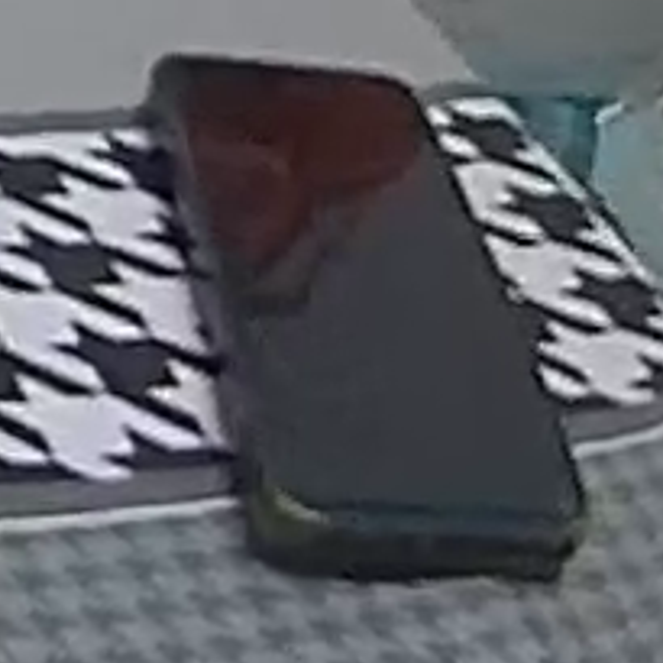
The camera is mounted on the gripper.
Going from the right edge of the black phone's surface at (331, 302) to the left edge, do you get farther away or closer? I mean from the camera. Closer
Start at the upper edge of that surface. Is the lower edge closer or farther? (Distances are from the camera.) Closer
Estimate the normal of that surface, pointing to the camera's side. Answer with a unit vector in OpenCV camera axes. (0.29, -0.78, -0.56)
